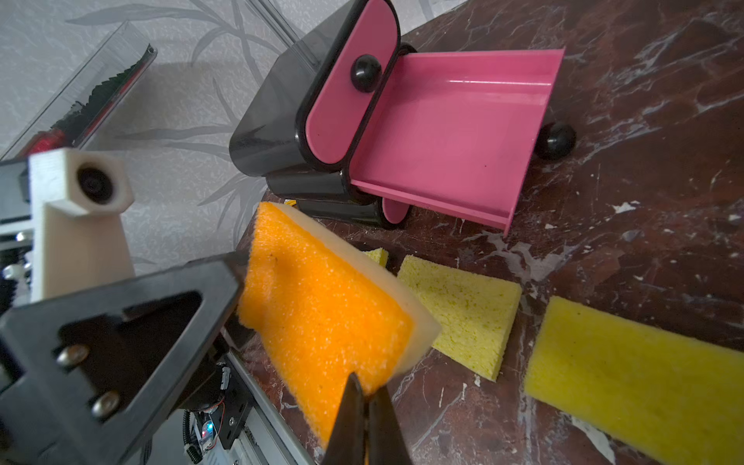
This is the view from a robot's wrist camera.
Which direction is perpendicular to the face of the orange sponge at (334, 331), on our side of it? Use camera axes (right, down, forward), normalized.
(-0.62, -0.13, -0.77)
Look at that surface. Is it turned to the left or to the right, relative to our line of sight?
Left.
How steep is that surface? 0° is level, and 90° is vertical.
19°.
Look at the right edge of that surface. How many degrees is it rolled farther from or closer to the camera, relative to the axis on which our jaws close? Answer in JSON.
{"direction": "closer", "degrees": 40}
